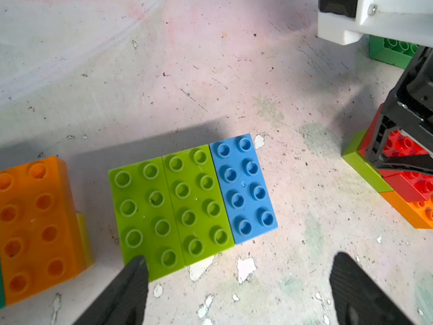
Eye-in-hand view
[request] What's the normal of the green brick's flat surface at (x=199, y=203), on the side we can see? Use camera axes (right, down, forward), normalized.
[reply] x=0.19, y=-0.17, z=-0.97
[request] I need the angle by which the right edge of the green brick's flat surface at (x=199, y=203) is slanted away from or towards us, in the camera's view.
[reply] 8 deg away
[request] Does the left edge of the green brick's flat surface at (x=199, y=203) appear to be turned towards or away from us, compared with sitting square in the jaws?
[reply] towards
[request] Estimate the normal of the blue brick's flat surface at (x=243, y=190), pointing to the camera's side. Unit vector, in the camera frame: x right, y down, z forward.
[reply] x=0.20, y=-0.17, z=-0.97
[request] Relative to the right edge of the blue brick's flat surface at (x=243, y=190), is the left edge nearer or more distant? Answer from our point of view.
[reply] nearer
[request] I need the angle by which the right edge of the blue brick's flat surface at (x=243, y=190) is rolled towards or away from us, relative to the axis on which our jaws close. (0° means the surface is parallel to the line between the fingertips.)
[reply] 17 deg away
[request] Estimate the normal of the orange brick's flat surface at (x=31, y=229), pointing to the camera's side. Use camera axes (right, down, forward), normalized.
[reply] x=0.18, y=-0.14, z=-0.97
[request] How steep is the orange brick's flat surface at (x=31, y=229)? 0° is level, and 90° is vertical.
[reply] 1 deg
